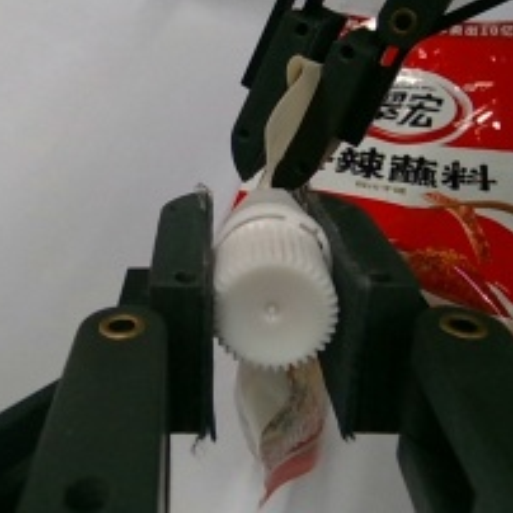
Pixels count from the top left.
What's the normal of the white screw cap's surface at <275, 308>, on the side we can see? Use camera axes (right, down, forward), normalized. [0.05, 0.26, -0.96]
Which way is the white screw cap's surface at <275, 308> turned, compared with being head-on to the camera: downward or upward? down
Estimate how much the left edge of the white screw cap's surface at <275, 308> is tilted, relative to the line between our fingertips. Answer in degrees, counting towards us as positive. -3
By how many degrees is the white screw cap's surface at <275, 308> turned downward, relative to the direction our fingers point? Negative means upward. -7
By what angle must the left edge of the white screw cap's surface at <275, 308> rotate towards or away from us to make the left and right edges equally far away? turn it 5° away from us
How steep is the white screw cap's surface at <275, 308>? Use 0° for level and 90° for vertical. 47°
